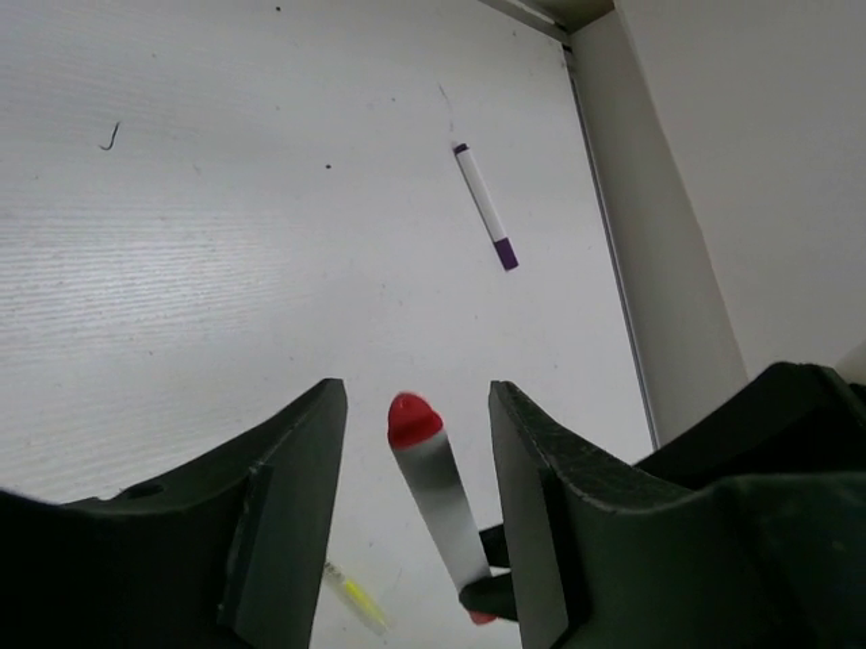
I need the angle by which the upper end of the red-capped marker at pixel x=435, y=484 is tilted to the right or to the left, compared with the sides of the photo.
Left by 22°

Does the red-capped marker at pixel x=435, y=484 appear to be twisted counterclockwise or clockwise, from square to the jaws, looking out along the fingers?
CCW

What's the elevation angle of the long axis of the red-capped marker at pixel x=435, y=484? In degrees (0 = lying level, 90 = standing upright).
25°

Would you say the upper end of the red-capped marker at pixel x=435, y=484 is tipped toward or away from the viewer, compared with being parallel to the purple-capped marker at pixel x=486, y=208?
Toward

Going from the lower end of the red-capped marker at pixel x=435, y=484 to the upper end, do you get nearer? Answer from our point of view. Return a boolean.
True

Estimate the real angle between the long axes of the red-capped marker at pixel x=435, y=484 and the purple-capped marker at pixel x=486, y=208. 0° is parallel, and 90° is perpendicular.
30°

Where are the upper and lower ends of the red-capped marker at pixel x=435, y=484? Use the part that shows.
x=397, y=394 and x=475, y=582

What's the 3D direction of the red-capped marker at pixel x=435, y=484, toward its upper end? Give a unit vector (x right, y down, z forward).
(-0.22, -0.73, -0.64)

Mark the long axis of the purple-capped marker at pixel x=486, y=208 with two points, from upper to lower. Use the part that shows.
x=459, y=145 and x=512, y=269

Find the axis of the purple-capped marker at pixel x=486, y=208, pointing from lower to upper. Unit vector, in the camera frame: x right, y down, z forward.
(-0.42, -0.89, -0.19)

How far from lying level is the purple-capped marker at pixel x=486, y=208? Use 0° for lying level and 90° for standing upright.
0°

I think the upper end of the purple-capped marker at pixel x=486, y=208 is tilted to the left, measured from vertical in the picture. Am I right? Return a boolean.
True

